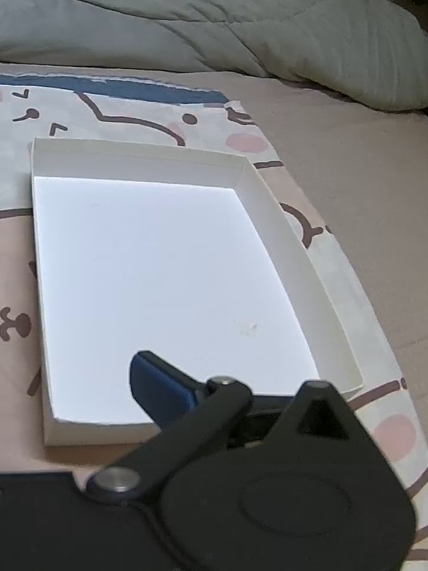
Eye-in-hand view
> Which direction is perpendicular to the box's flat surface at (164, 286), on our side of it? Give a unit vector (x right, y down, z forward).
[0.38, -0.63, -0.68]
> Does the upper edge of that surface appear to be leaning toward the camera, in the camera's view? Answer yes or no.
No
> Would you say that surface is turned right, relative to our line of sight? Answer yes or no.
Yes
